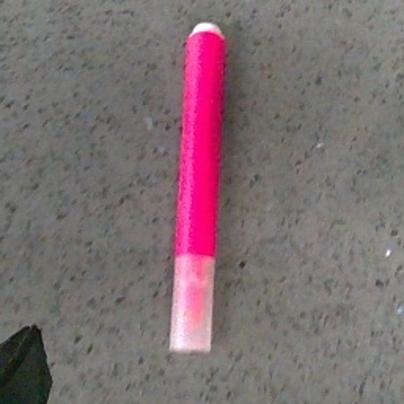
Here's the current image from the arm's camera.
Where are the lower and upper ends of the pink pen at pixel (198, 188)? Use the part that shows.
(189, 351) and (208, 24)
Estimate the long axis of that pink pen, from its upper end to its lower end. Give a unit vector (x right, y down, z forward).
(-0.06, 0.97, -0.22)
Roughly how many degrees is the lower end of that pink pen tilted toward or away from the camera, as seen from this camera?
15 degrees toward the camera
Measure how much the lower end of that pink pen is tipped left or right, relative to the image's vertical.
3 degrees left
